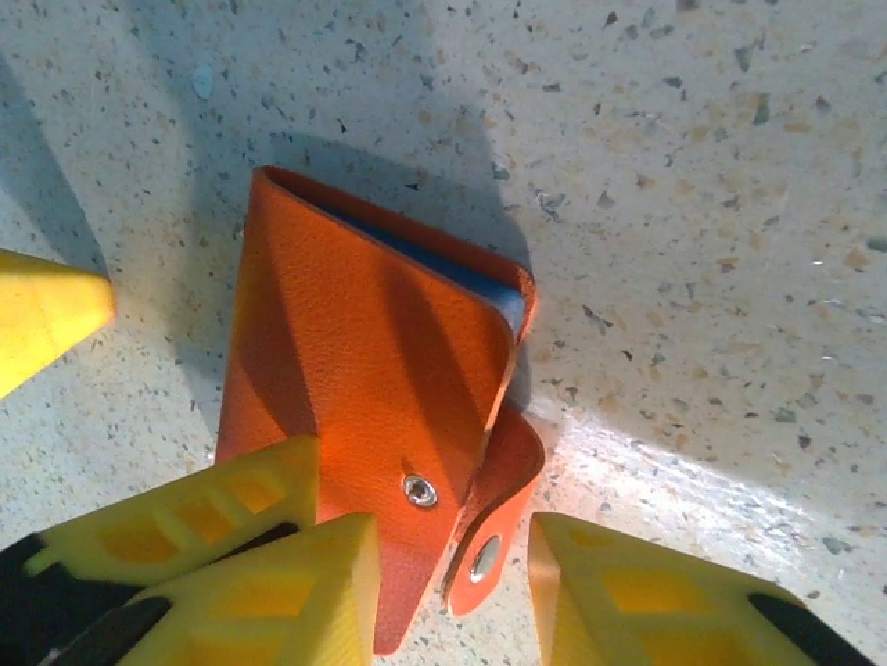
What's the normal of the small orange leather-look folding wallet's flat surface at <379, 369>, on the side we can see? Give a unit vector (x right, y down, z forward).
x=-0.47, y=0.28, z=-0.84
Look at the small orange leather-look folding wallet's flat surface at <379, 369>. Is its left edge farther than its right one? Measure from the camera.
Yes
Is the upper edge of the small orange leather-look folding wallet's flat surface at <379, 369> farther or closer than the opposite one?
Closer
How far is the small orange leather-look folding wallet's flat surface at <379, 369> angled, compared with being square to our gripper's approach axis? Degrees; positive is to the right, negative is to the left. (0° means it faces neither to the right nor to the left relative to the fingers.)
-28
